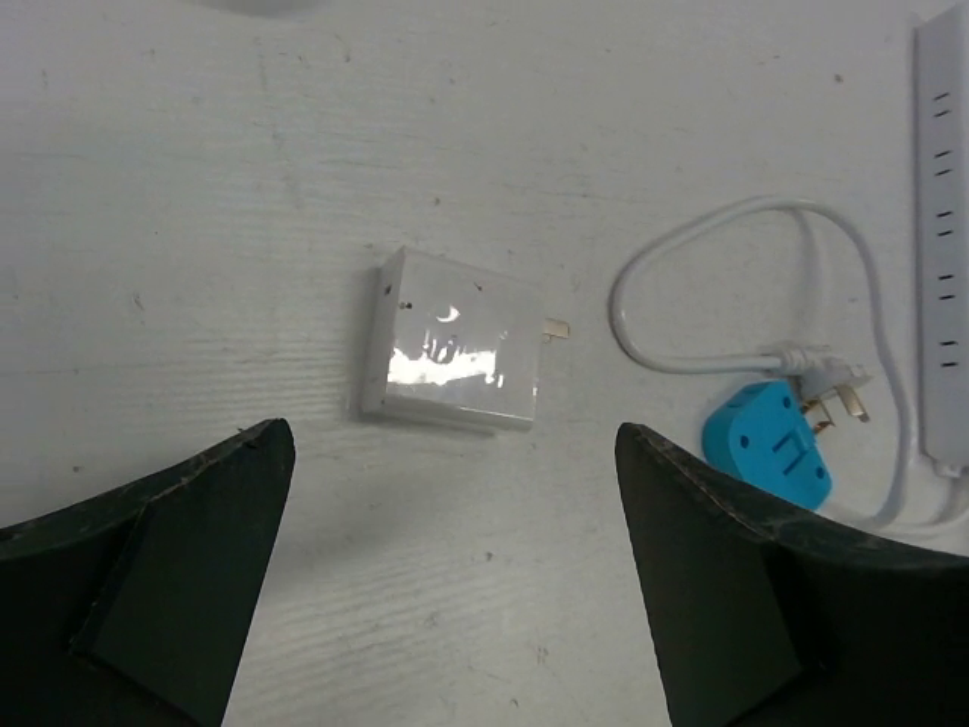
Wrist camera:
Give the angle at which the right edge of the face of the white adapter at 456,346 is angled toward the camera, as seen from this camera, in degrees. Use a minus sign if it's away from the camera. -24
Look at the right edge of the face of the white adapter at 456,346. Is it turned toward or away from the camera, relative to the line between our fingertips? Away.
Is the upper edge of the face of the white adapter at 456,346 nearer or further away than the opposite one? Further away.
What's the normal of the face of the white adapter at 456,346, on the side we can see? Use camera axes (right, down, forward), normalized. [0.44, -0.11, -0.89]
